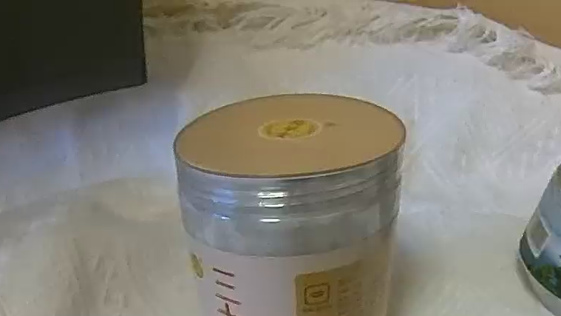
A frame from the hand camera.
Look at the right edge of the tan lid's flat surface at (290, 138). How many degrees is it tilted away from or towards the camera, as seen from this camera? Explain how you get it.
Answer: Normal (right, down, forward): (-0.04, -0.91, -0.42)
Result: 4 deg towards
